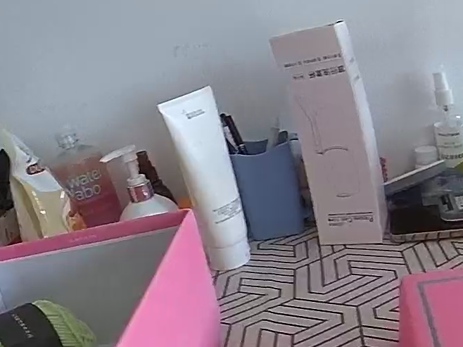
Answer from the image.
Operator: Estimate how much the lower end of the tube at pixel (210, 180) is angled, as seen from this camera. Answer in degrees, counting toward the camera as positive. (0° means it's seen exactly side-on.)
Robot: -10
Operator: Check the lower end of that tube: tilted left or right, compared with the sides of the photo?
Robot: Right
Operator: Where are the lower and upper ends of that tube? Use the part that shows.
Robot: (229, 269) and (185, 92)
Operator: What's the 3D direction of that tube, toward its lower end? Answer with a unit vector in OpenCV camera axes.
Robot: x=0.22, y=0.96, z=0.17
